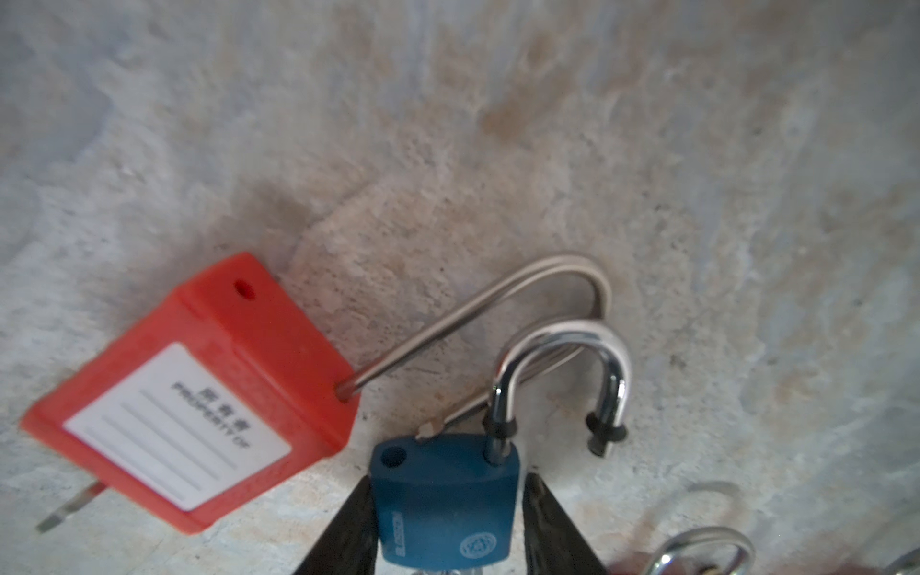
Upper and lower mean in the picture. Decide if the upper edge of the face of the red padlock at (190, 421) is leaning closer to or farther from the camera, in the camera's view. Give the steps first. Normal (right, down, forward): (0.09, 0.37, -0.92)
Result: Closer to the camera
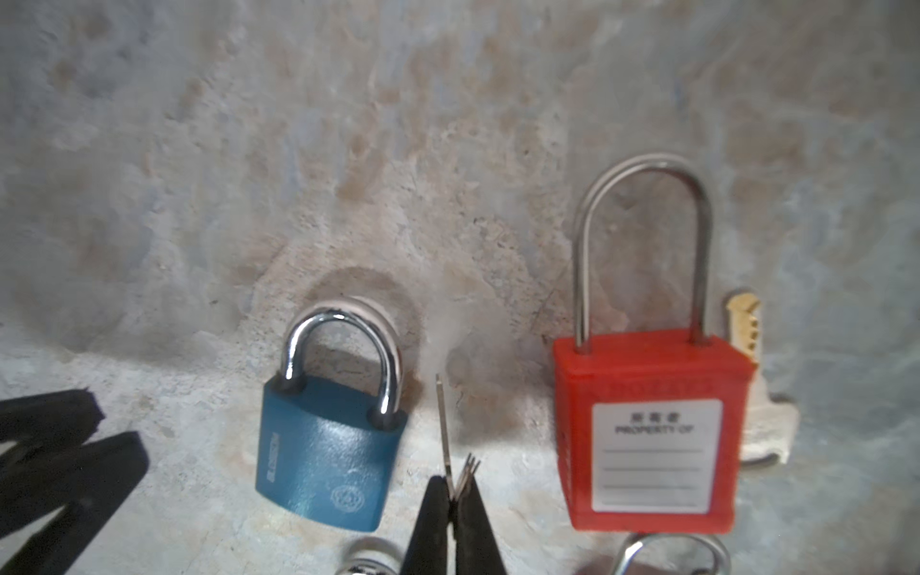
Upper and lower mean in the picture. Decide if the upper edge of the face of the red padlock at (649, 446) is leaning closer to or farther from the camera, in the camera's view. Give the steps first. Normal (right, down, forward): (-0.10, 0.24, -0.96)
Result: Closer to the camera
